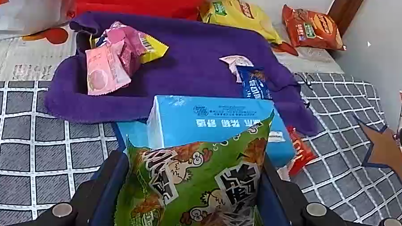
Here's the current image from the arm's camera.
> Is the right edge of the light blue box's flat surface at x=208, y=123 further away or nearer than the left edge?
further away
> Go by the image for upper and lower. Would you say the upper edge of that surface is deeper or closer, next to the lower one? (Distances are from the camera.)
deeper
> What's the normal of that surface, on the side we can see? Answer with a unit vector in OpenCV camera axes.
(0.27, -0.62, -0.73)
